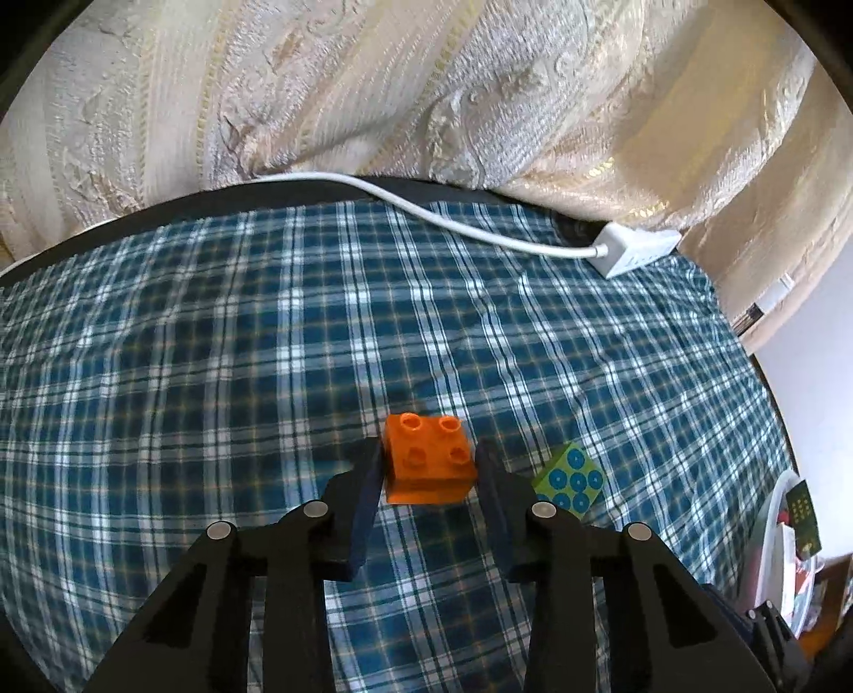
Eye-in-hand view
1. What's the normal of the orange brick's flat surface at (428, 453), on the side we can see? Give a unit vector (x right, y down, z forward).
(0.11, -0.73, -0.67)
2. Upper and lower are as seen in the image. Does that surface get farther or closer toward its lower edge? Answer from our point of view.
closer
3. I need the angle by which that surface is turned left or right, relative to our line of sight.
7° right
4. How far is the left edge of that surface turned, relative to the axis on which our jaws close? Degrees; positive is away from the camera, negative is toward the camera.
-6
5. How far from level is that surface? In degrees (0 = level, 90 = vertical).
14°
